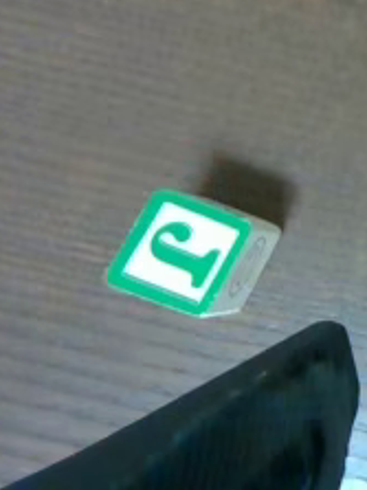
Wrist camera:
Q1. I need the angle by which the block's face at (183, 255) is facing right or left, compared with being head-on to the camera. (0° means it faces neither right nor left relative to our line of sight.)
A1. 21 degrees left

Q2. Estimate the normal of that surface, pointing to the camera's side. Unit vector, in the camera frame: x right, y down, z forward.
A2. x=-0.36, y=-0.05, z=-0.93

